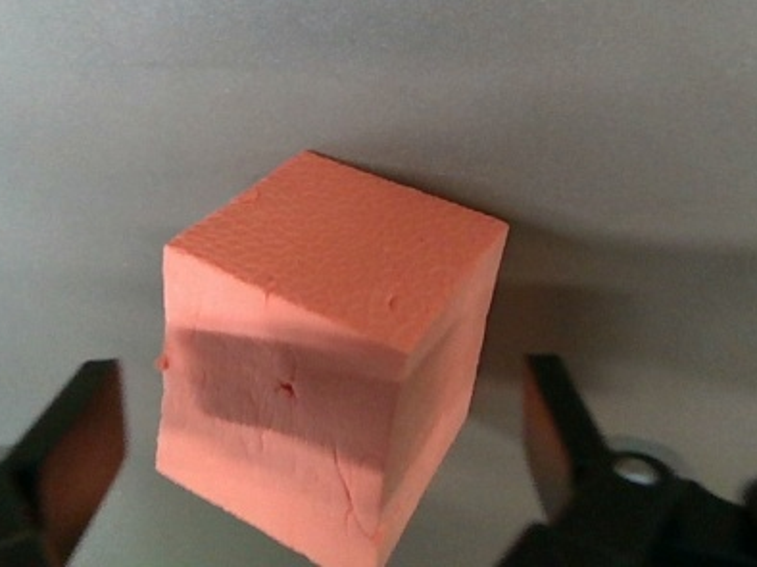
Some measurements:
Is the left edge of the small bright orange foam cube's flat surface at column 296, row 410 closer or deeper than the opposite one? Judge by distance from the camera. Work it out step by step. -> Normal (right, down, forward): [-0.44, 0.43, -0.79]
Result: deeper
